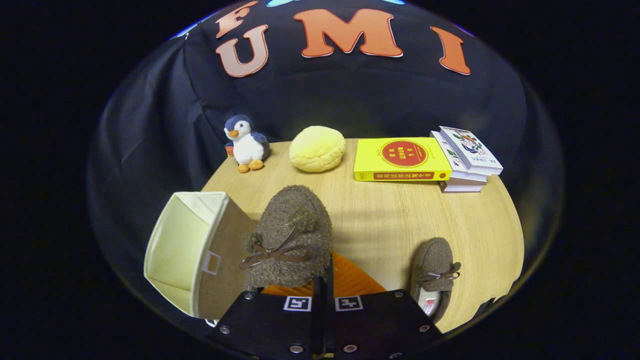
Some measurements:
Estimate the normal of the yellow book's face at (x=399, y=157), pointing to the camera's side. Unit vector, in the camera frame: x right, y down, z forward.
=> (-0.30, -0.69, -0.67)
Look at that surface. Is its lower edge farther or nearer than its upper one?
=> Nearer.
